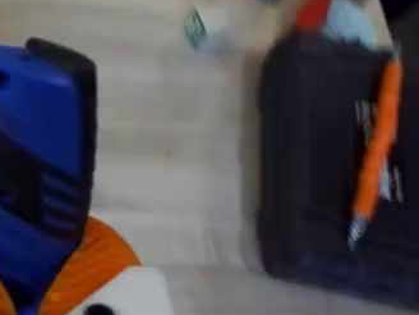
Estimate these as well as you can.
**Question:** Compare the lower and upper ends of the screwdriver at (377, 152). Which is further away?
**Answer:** The upper end.

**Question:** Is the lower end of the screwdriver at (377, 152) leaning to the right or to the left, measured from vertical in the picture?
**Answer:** To the left.

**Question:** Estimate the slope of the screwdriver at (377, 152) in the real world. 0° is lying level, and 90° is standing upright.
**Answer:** 1°.

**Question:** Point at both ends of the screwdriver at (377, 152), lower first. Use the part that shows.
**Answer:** (354, 249) and (401, 49)

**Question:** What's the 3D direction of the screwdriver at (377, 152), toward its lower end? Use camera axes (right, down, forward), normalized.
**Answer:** (-0.27, 0.82, -0.51)

